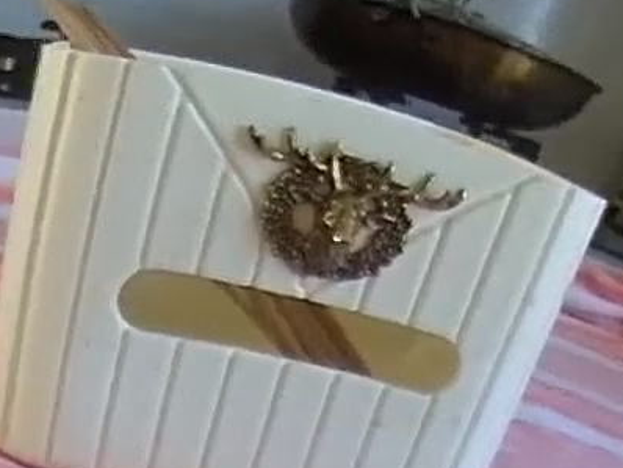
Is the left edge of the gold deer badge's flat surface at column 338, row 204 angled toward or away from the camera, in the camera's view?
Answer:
Toward the camera.
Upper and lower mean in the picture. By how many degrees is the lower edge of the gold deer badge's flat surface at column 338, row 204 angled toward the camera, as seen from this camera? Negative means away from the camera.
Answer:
-11
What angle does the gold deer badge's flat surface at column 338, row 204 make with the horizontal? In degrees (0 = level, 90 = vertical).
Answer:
89 degrees.
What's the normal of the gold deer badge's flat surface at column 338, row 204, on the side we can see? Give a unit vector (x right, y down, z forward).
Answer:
x=0.16, y=0.22, z=-0.96
